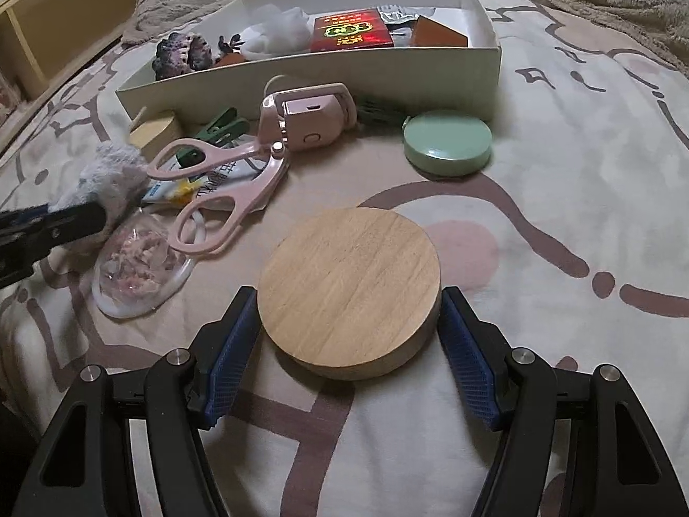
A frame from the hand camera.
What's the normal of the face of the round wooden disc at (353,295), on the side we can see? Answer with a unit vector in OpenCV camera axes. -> (-0.21, -0.50, -0.84)
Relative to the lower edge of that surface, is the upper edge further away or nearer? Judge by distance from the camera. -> Further away.
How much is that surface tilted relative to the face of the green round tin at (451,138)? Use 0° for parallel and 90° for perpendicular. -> 2°.
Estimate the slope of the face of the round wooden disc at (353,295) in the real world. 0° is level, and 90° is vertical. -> 4°.
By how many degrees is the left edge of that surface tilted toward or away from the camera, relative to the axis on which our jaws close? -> Away by 11°.
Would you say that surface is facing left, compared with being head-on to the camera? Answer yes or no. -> Yes.
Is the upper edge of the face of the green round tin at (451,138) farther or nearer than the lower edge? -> Farther.
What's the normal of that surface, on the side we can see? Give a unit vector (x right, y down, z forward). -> (-0.17, -0.52, -0.84)
